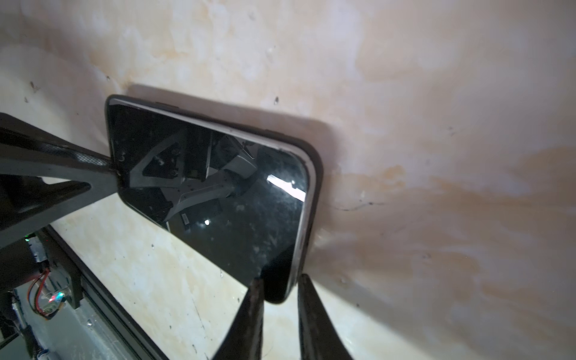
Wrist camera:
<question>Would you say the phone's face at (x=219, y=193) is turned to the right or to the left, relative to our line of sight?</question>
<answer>Left.</answer>
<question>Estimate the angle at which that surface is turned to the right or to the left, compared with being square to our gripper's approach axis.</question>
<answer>29 degrees left.</answer>
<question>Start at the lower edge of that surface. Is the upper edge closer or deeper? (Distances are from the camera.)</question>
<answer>Closer.</answer>
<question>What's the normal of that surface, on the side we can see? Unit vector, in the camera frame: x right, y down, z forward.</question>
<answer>[-0.43, 0.28, -0.86]</answer>
